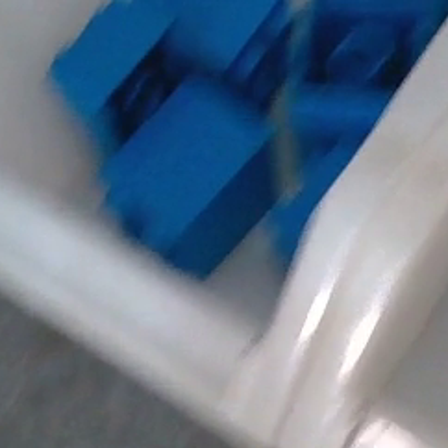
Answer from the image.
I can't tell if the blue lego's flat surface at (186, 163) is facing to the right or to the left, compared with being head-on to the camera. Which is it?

left

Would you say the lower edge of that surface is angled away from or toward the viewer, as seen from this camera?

toward

